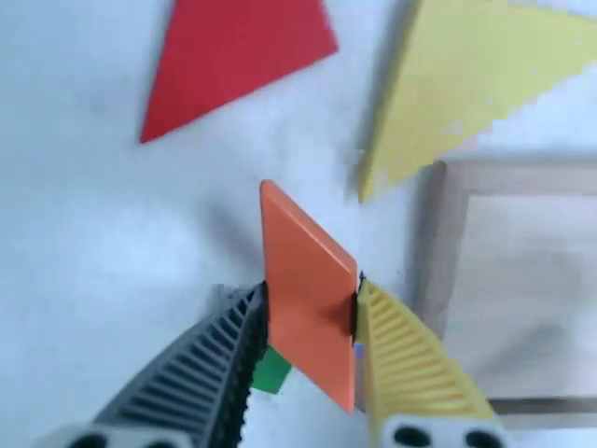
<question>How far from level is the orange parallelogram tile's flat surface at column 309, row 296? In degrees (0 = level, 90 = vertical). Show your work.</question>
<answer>Normal (right, down, forward): x=-0.18, y=0.39, z=-0.90
Up: x=0.01, y=0.39, z=-0.92
Result: 11°</answer>
